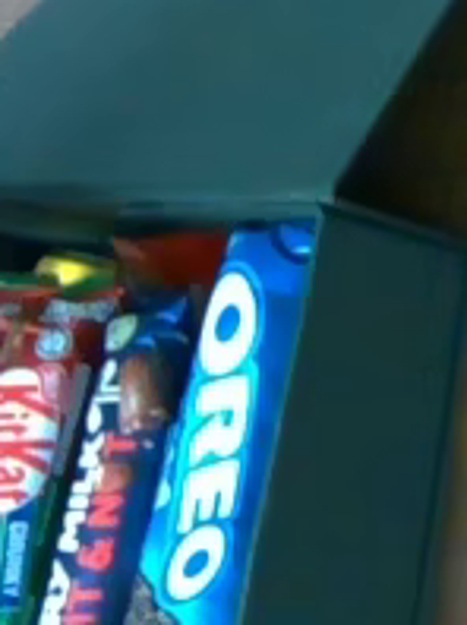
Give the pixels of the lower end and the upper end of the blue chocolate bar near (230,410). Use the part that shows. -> (180,623) and (274,222)
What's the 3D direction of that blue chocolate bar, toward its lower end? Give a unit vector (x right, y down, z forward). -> x=-0.16, y=0.97, z=-0.16
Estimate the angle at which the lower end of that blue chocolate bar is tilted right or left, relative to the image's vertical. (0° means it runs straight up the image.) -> Left by 13 degrees.
